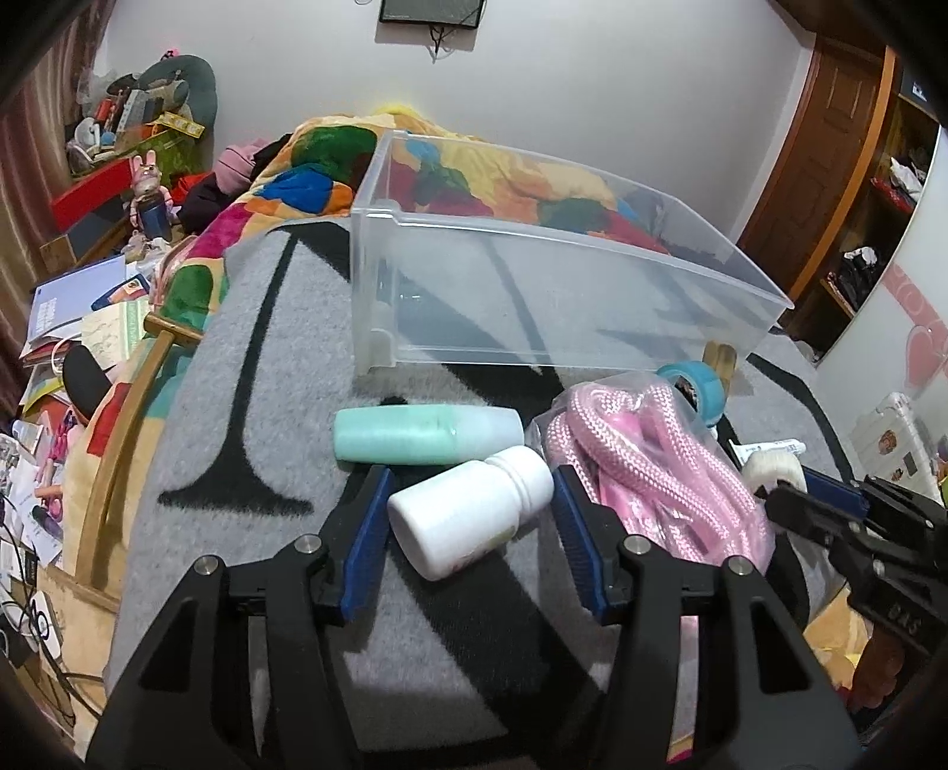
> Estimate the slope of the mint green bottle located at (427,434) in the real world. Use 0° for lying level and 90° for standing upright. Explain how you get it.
Ends: left (332,438); right (522,429)
Axis, right to left (right, down, forward): [-0.98, 0.03, -0.22]
Up: [0.18, -0.65, -0.74]
Result: 2°.
